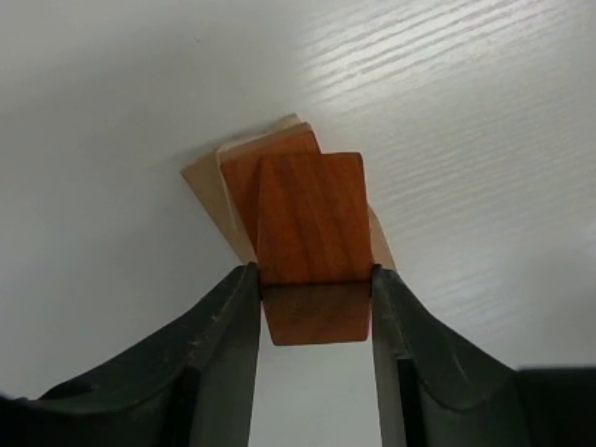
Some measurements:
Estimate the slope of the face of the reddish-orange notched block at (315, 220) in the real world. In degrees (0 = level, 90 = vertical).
35°
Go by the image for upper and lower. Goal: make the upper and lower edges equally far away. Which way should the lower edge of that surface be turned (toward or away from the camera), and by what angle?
turn it away from the camera by 20°
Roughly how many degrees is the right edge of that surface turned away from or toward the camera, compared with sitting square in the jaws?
away by 3°
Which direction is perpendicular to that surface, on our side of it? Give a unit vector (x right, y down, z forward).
x=-0.02, y=-0.34, z=-0.94
